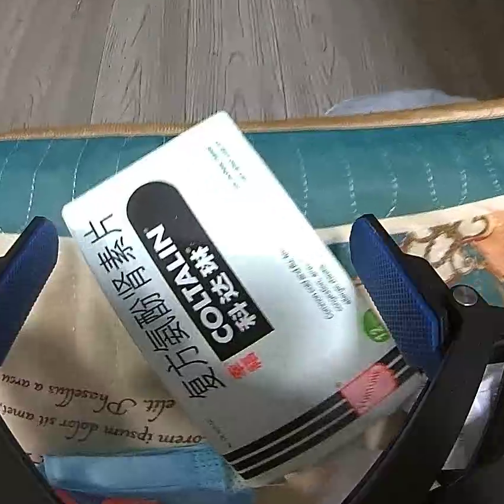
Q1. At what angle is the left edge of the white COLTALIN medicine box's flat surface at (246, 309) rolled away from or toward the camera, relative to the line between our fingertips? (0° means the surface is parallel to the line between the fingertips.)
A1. away by 6 degrees

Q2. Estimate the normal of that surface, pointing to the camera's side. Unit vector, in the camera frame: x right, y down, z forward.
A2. (0.04, -0.06, -1.00)

